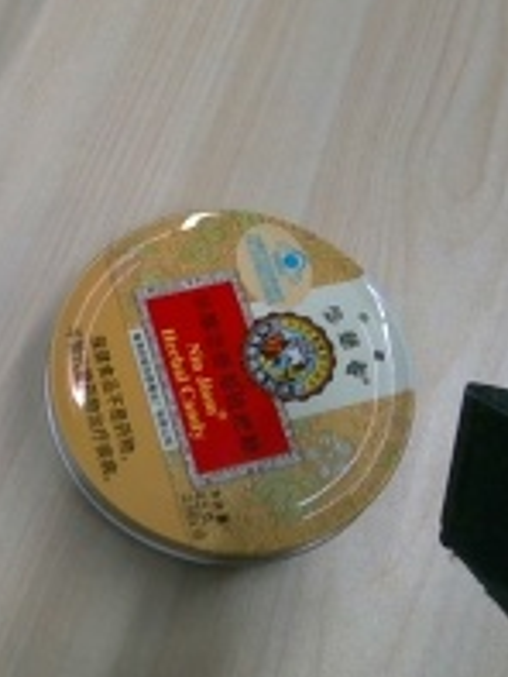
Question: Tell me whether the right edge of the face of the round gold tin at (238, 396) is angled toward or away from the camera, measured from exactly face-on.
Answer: Away

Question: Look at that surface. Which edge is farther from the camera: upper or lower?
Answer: Upper

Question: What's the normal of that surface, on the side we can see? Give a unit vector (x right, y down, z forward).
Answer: x=0.20, y=-0.38, z=-0.90

